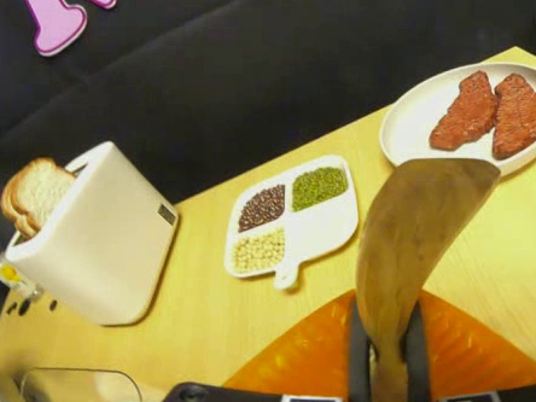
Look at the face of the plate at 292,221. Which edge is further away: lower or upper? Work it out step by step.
Normal (right, down, forward): [-0.54, -0.66, -0.53]
Result: Upper
